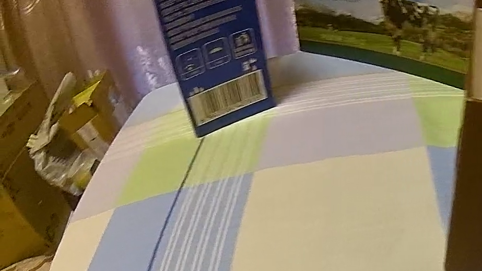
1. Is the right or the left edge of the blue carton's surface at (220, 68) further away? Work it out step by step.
Normal (right, down, forward): x=0.26, y=0.41, z=-0.88
Result: right
